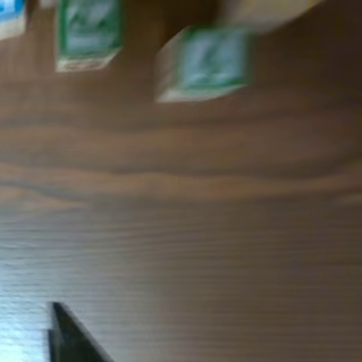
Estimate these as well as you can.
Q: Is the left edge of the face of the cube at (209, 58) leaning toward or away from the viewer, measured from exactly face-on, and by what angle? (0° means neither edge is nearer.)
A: toward by 22°
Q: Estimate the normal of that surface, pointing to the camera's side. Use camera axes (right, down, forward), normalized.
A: [0.33, 0.09, -0.94]
